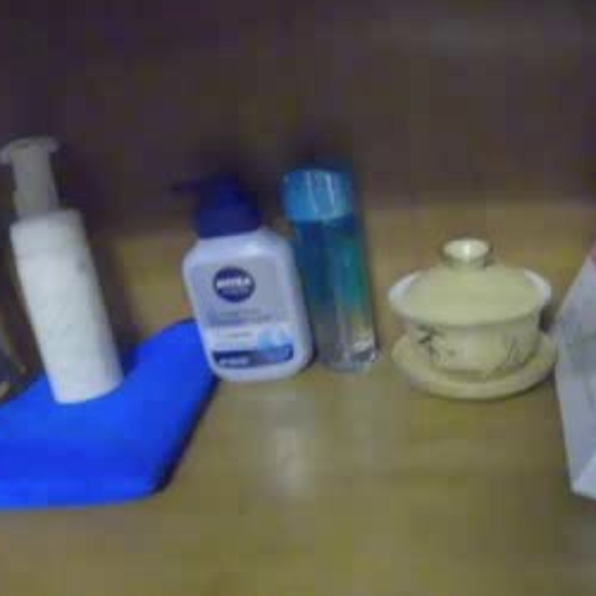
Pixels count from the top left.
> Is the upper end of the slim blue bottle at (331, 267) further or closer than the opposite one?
closer
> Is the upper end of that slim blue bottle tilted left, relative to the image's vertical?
yes
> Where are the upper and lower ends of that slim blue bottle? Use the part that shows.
(309, 162) and (352, 373)
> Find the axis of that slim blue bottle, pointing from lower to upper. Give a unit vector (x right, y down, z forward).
(-0.18, -0.90, -0.41)
